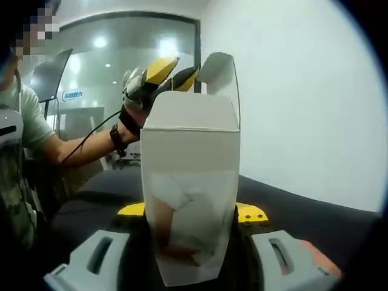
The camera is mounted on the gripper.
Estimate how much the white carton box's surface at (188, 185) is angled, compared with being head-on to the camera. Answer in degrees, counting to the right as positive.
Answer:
6
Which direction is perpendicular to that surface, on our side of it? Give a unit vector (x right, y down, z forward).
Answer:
x=0.15, y=0.01, z=-0.99
